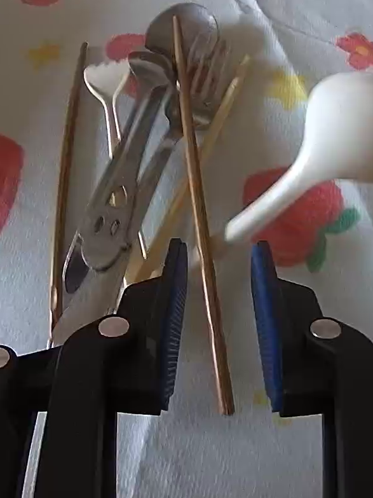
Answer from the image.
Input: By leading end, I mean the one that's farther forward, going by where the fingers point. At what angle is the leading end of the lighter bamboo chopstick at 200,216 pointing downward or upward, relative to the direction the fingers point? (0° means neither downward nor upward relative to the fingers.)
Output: Up by 45 degrees
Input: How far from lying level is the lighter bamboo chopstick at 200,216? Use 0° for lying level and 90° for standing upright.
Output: 1 degree
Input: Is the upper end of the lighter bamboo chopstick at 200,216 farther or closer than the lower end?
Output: Farther
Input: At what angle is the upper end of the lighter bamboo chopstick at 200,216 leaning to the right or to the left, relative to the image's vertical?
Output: Left by 8 degrees
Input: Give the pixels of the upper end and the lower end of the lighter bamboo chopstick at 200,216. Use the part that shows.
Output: 175,16 and 229,415
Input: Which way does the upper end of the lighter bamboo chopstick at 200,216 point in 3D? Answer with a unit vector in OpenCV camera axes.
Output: (-0.11, -0.95, 0.30)
